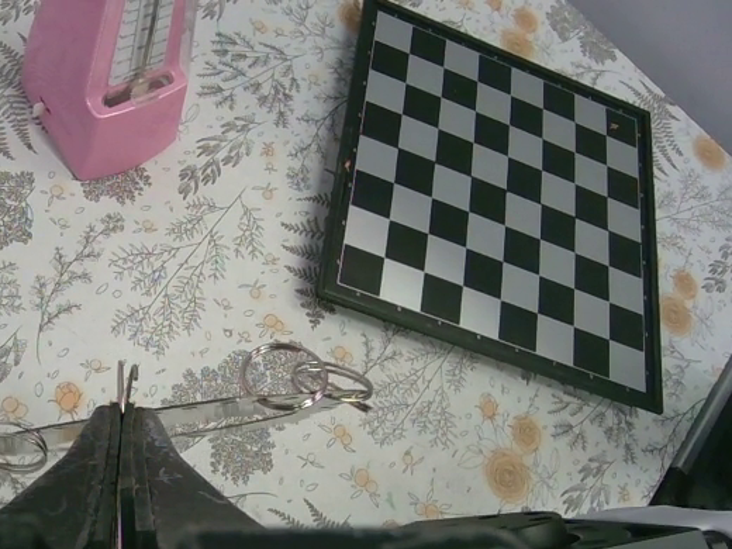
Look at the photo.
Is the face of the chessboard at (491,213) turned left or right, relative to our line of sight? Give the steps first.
Normal (right, down, forward): [0.53, -0.37, -0.76]
Result: right

